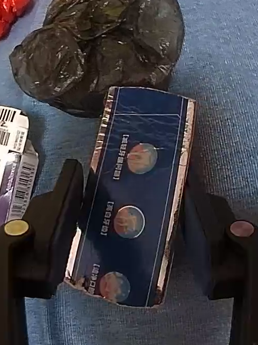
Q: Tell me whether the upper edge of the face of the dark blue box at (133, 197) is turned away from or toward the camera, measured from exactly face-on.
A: Away
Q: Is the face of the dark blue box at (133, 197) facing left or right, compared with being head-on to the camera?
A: Left
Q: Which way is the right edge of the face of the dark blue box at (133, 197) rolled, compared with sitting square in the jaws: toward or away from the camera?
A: Toward
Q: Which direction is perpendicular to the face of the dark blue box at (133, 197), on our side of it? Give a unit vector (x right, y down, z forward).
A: [-0.22, -0.23, -0.95]
